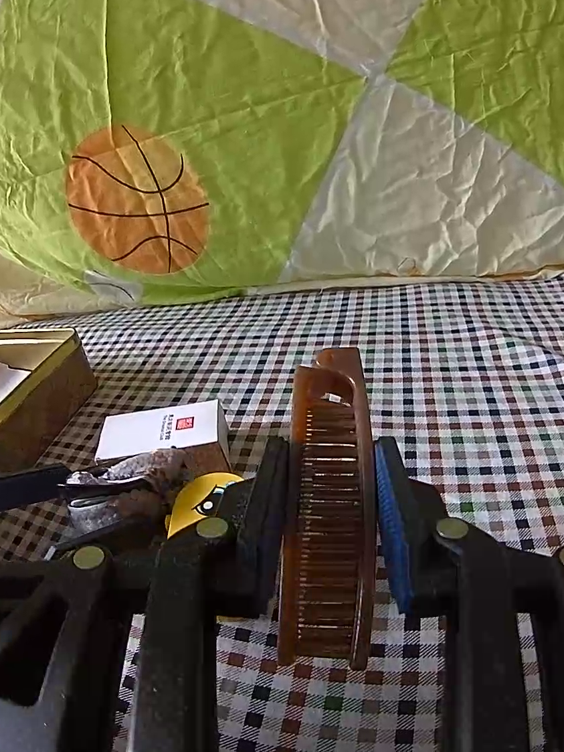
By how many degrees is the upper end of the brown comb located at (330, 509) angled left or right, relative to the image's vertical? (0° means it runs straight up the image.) Right by 2°
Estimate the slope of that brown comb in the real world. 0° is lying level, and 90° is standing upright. 22°
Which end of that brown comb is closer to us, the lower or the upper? Lower
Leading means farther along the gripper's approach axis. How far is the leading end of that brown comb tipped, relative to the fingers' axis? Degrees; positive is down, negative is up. -39
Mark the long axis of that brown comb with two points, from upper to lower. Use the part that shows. (334, 347) and (325, 668)
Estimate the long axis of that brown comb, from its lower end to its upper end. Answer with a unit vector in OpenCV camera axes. x=0.09, y=-0.85, z=0.52
